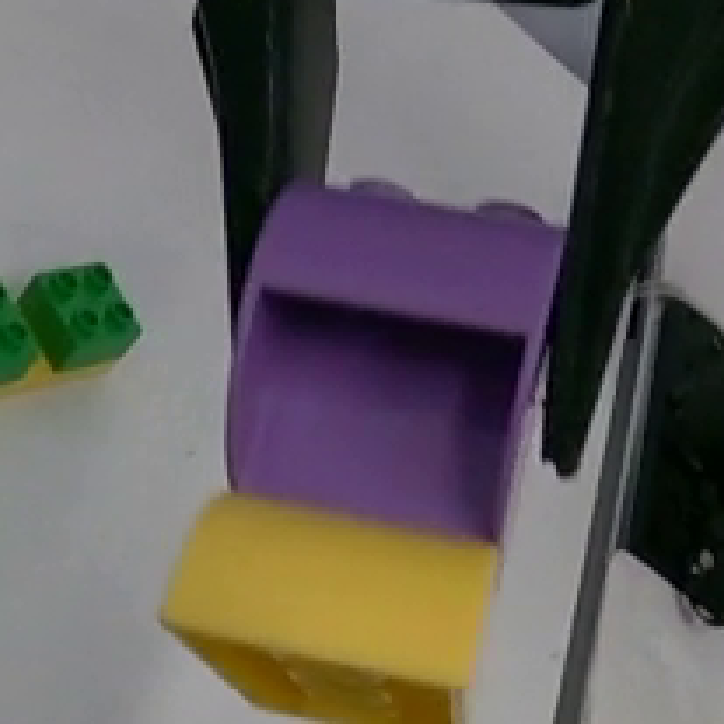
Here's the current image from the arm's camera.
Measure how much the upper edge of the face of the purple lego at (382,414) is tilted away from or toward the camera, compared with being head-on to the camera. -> away from the camera by 18 degrees
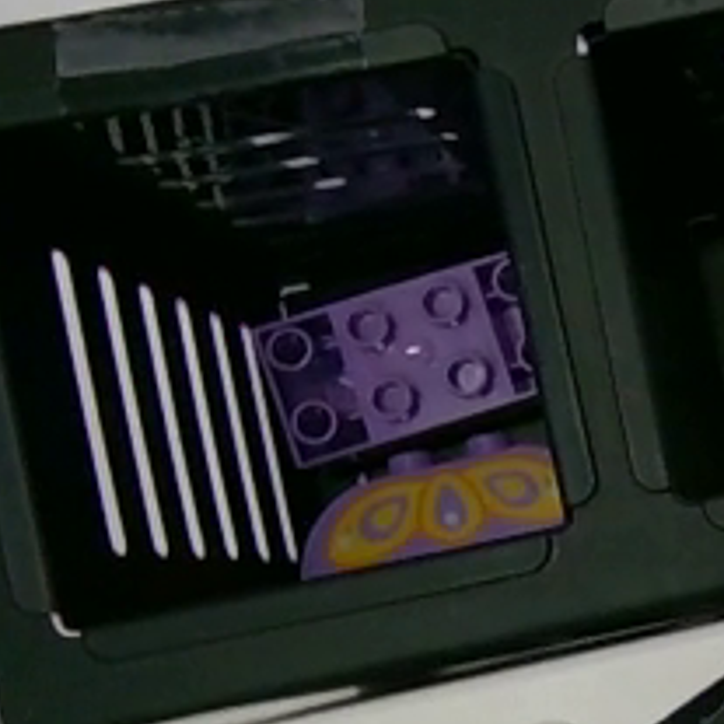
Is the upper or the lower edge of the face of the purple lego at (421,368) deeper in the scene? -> the upper edge
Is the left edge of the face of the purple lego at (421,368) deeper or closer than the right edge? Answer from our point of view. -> deeper
